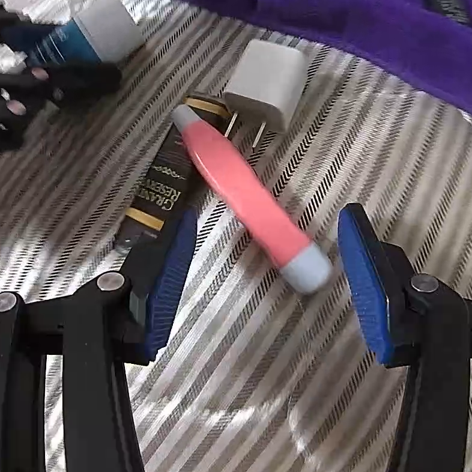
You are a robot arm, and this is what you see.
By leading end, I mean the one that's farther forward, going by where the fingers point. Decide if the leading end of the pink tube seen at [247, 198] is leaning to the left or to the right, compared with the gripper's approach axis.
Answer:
Left
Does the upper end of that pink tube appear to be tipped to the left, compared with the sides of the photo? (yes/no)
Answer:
Yes
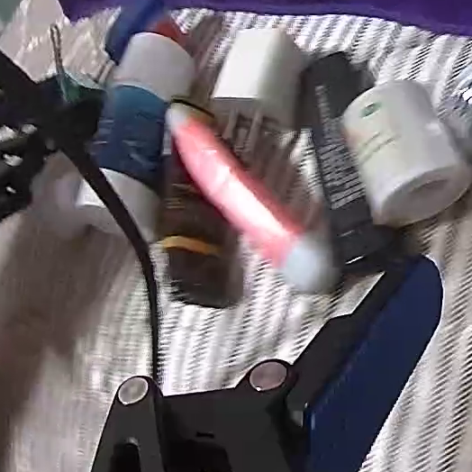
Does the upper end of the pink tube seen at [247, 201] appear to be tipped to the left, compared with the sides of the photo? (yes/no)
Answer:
Yes
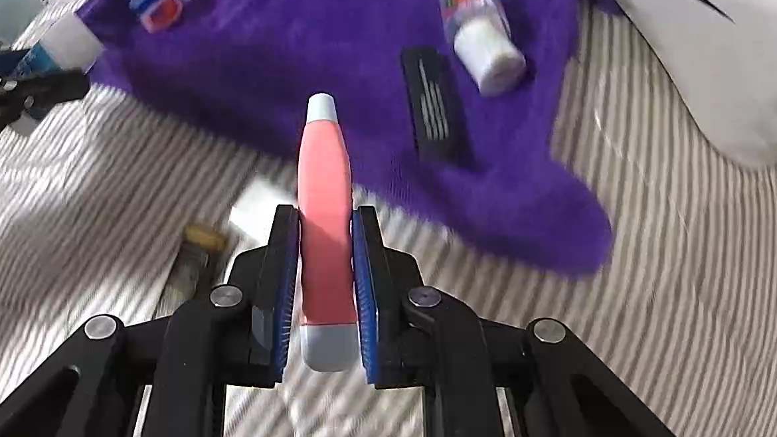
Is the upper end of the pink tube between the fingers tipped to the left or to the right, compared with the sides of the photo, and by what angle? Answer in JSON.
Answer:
{"direction": "left", "degrees": 1}
